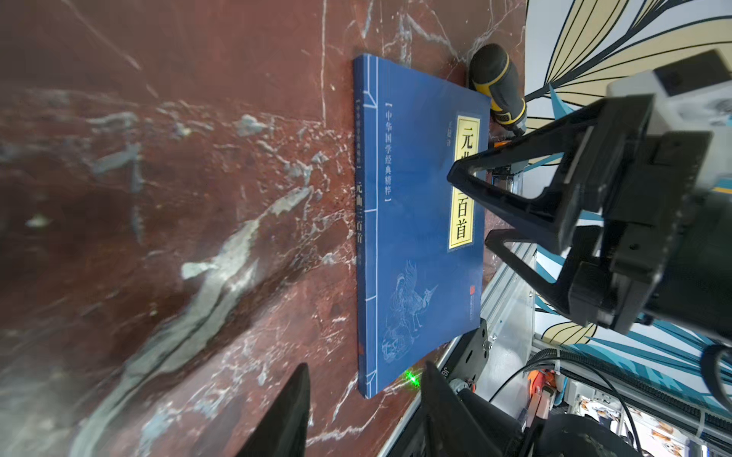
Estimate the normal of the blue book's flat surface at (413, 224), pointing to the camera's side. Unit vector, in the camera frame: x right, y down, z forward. (0.64, 0.18, -0.75)
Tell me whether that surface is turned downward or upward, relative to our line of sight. Down.
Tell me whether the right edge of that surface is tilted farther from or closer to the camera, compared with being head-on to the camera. Farther.
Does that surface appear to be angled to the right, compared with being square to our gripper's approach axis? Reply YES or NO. YES
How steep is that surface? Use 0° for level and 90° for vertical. 3°.
